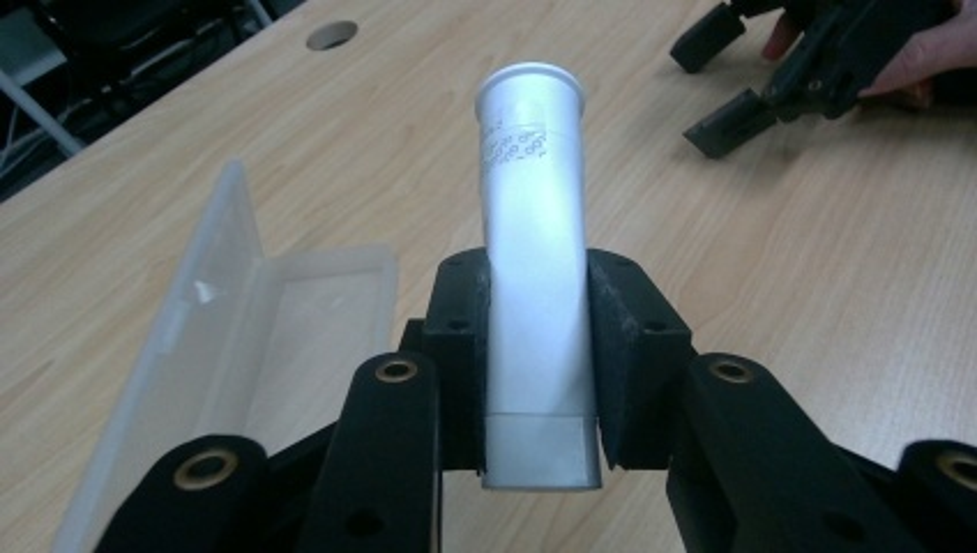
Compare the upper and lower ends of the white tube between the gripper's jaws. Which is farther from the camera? Upper
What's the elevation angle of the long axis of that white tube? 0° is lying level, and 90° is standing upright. 14 deg
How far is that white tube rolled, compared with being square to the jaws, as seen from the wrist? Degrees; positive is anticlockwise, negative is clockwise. 0
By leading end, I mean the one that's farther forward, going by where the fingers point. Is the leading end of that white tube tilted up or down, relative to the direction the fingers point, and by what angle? 51 deg up
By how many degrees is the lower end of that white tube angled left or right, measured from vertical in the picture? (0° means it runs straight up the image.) 2 deg right
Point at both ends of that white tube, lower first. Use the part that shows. 547,487 and 529,62
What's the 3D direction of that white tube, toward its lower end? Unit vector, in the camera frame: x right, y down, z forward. x=0.00, y=0.93, z=-0.36
